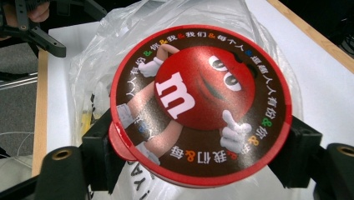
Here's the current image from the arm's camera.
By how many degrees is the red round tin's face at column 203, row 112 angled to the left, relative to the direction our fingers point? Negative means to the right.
-1
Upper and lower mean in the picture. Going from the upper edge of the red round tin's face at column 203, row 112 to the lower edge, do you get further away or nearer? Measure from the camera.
nearer
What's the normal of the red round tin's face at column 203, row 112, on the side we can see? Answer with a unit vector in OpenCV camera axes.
(0.02, -0.41, -0.91)
